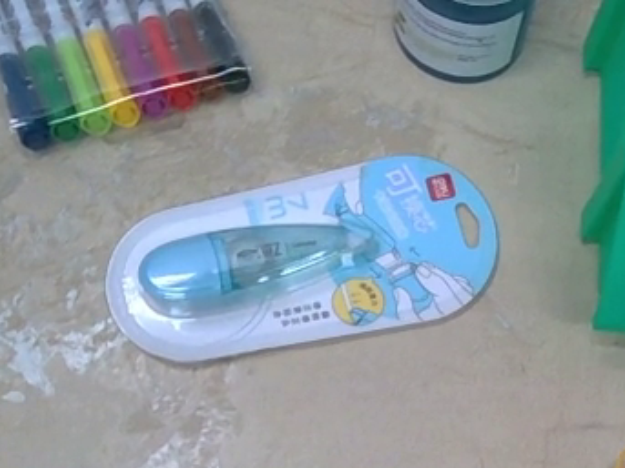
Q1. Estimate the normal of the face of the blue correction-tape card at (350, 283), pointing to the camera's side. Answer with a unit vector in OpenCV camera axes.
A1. [-0.04, -0.43, -0.90]

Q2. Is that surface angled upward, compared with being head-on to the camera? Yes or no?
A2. Yes

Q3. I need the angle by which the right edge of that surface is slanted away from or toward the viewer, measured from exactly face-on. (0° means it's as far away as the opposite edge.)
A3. 0 deg

